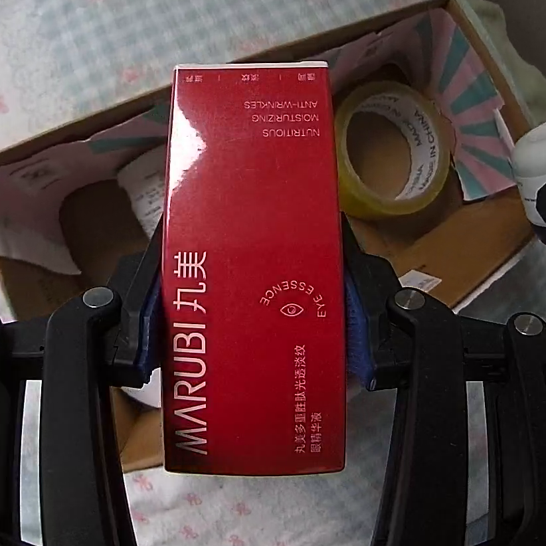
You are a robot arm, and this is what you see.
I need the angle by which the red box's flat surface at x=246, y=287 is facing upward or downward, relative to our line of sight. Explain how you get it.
Normal (right, down, forward): x=0.06, y=-0.03, z=-1.00
Result: 0 deg.

